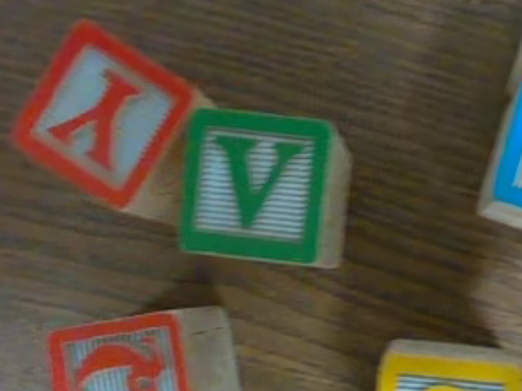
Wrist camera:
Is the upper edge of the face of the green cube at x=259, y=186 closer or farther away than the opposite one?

farther away

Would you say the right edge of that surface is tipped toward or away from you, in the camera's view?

toward

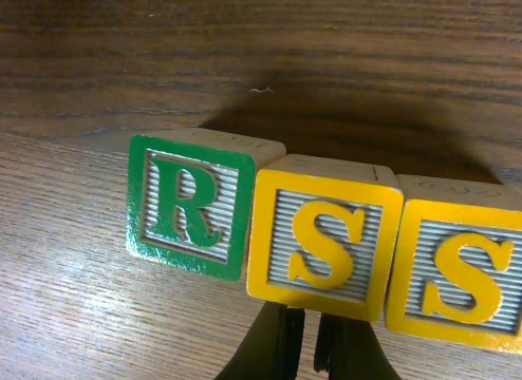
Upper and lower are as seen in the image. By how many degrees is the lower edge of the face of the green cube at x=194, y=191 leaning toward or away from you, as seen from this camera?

away by 14 degrees

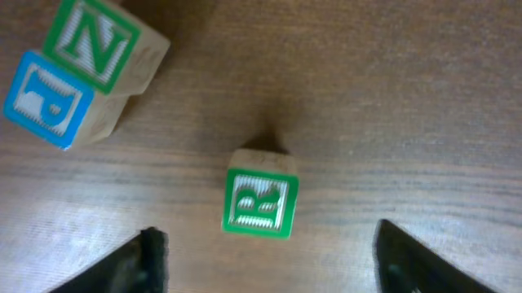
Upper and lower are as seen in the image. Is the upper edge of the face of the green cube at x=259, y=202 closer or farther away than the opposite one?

closer

